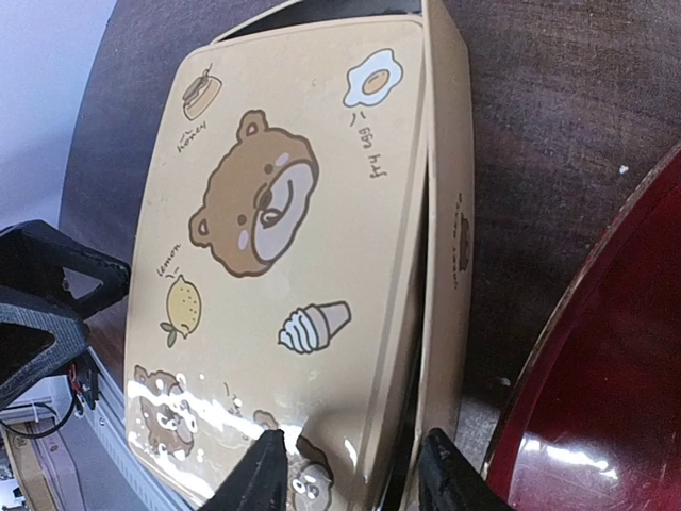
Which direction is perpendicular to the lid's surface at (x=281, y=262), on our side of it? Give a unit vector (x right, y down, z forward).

[-0.41, -0.11, -0.90]

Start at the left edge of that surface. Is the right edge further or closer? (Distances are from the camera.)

Closer

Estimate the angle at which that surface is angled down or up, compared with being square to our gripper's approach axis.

31° up

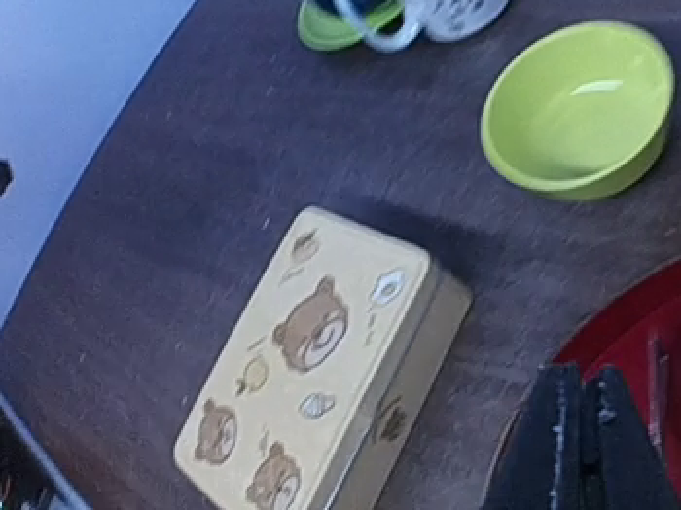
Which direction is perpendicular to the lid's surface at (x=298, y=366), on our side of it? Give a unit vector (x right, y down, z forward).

[-0.59, -0.43, -0.68]

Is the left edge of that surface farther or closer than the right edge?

Farther

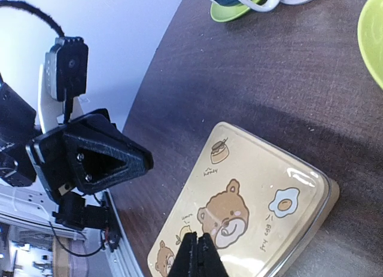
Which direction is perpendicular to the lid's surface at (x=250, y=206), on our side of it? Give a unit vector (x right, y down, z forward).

[-0.78, -0.28, -0.56]

